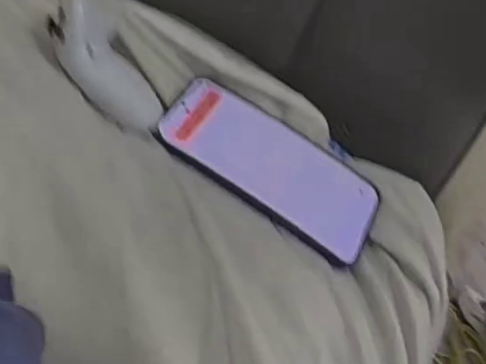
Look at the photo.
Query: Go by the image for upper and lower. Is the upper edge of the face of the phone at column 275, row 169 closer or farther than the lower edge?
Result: Farther
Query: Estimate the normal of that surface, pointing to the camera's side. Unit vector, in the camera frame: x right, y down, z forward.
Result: [0.33, -0.61, -0.72]
